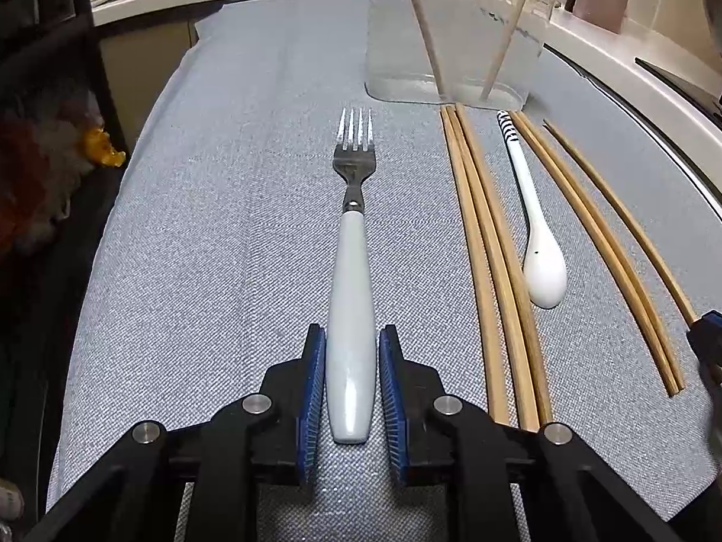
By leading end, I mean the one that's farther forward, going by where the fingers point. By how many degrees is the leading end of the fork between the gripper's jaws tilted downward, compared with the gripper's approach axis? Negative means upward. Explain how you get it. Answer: Ends: upper x=354, y=107; lower x=349, y=443
Axis, lower to upper (right, down, forward): x=-0.01, y=-0.73, z=0.68
Fingers: x=-0.03, y=-0.34, z=0.94
Result: -27
